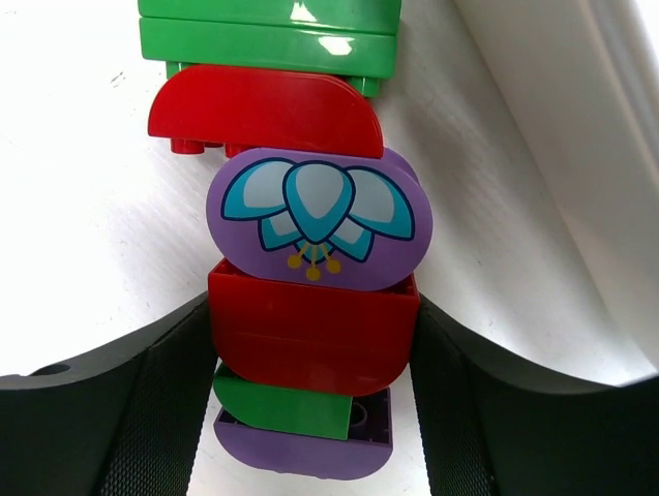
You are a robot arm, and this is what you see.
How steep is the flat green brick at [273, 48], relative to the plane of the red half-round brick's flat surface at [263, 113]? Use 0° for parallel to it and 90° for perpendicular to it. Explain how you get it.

Ends: left [141, 37]; right [395, 60]
Axis, right to left (right, down, forward): (-0.99, -0.11, 0.04)
Other normal: (-0.11, 0.32, -0.94)
Result: 2°

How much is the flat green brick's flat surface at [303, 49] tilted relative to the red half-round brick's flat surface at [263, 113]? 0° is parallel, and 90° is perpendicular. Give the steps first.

Normal (right, down, forward): (-0.05, 0.32, -0.95)
Other normal: (-0.11, 0.32, -0.94)
Result: 3°

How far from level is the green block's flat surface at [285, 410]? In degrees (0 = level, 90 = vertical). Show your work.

Normal (right, down, forward): (-0.11, 0.29, -0.95)
Up: (-0.12, 0.34, -0.93)
Result: 3°

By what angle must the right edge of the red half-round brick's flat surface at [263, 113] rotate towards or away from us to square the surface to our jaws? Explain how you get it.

Normal (right, down, forward): (-0.11, 0.32, -0.94)
Line between the fingertips: (1.00, 0.01, -0.01)
Result: turn it away from us by 6°

